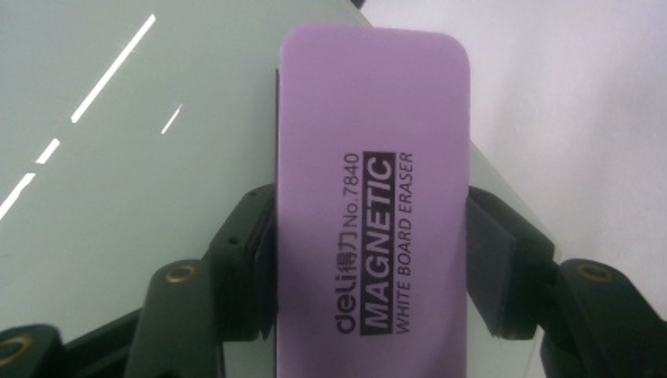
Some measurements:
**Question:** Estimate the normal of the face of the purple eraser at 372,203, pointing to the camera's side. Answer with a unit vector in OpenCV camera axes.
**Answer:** [0.08, -0.05, -0.99]

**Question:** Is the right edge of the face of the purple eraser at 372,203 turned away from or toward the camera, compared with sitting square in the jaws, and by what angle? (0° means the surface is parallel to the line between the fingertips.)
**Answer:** 5 deg away

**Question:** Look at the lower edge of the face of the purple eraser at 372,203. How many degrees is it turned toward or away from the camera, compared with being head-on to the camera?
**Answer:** 1 deg toward

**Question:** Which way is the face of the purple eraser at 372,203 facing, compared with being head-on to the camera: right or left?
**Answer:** Right

